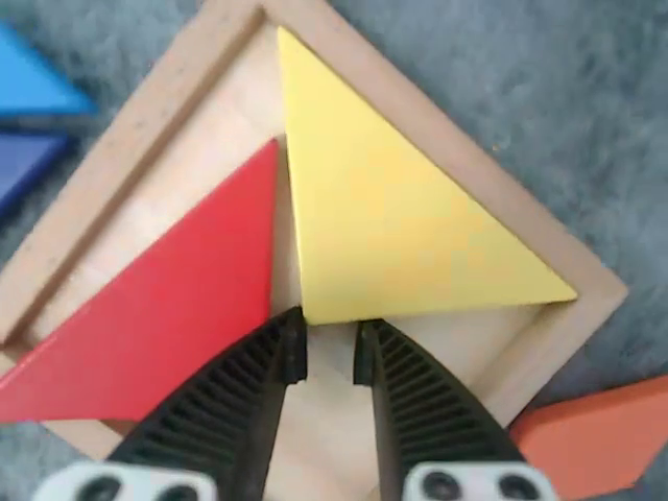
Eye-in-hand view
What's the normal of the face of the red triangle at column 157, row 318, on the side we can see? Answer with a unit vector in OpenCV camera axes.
x=0.38, y=0.21, z=-0.90
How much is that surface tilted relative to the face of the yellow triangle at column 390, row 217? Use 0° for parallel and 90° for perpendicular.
22°
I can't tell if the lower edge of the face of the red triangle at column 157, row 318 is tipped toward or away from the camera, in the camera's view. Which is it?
away from the camera
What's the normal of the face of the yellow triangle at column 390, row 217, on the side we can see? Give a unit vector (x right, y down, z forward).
x=0.01, y=0.18, z=-0.98
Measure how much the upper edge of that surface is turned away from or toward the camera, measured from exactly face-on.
6° toward the camera
